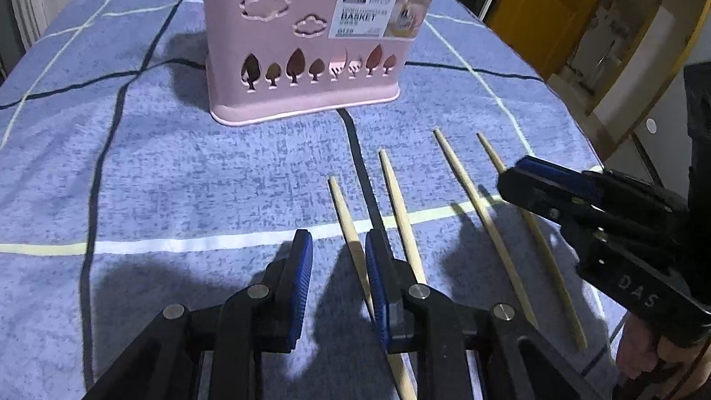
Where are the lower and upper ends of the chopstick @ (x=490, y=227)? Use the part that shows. (x=535, y=329) and (x=434, y=129)
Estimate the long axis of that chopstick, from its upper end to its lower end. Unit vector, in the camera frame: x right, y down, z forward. [0.34, 0.86, -0.39]
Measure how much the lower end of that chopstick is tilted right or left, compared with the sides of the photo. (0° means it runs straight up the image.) Right by 27°.
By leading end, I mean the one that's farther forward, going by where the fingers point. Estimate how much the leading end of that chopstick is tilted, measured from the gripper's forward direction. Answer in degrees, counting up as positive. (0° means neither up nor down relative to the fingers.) 42
